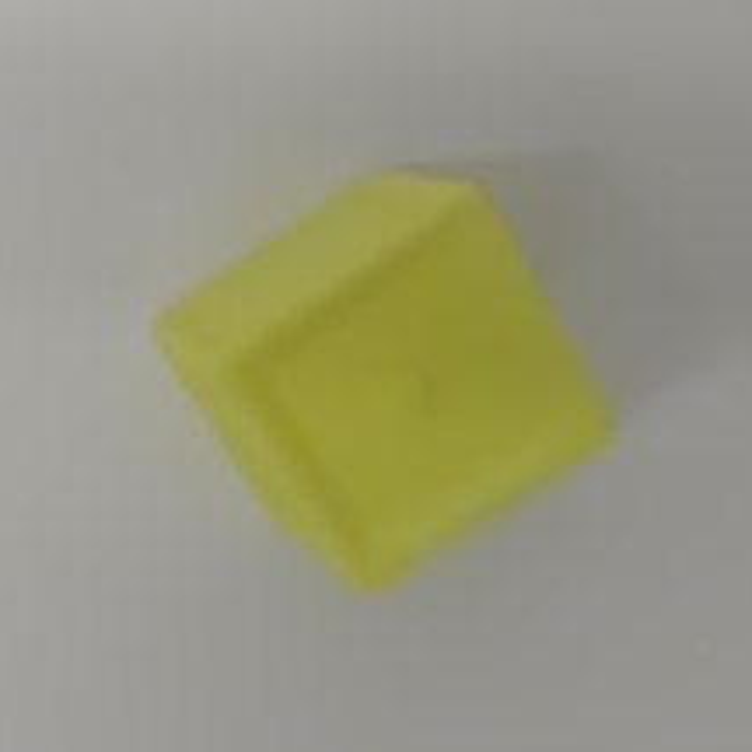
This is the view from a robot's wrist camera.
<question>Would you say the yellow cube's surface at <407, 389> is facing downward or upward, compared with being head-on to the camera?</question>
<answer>Downward.</answer>
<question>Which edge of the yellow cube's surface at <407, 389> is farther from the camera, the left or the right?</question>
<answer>The right edge.</answer>
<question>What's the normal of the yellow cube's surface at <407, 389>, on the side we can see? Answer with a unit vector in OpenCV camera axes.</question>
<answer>(0.32, 0.14, -0.94)</answer>
